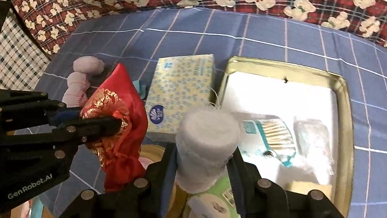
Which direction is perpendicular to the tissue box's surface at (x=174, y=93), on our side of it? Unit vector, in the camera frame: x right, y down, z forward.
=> [-0.22, -0.43, -0.87]
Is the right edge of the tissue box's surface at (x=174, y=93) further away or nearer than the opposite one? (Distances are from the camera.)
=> Nearer
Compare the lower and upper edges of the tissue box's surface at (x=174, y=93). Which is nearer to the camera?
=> The lower edge
